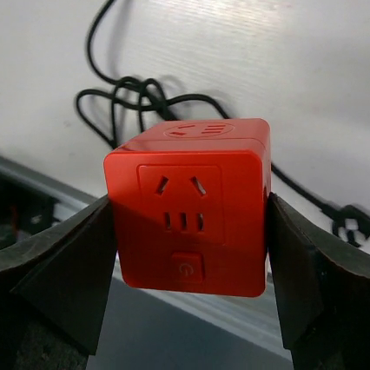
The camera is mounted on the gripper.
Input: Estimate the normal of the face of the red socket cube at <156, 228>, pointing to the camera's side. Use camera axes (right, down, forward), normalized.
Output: (-0.27, 0.36, -0.89)
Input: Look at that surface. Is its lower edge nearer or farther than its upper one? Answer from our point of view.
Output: farther
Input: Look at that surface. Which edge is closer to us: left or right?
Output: the right edge
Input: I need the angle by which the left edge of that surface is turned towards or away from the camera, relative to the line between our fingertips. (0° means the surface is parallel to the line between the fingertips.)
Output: away from the camera by 12 degrees
